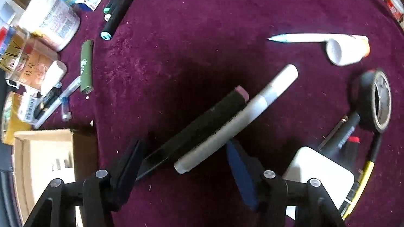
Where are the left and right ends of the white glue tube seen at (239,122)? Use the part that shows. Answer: (177,171) and (295,67)
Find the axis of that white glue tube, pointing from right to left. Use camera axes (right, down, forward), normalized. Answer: (-0.77, 0.63, -0.01)
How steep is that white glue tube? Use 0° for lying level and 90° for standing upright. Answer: 0°
